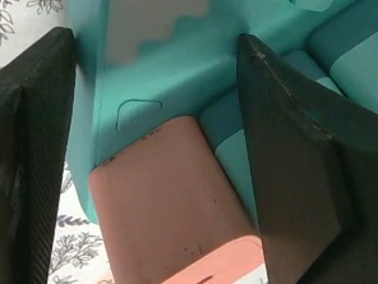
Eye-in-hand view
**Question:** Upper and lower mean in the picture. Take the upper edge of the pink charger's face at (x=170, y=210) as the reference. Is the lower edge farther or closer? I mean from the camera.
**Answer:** Closer.

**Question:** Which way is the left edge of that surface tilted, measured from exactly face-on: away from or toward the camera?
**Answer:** Away.

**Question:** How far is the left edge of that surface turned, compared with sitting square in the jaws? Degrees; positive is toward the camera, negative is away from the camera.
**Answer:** -20

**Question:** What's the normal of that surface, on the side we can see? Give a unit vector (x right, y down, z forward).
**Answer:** x=-0.30, y=-0.30, z=-0.91

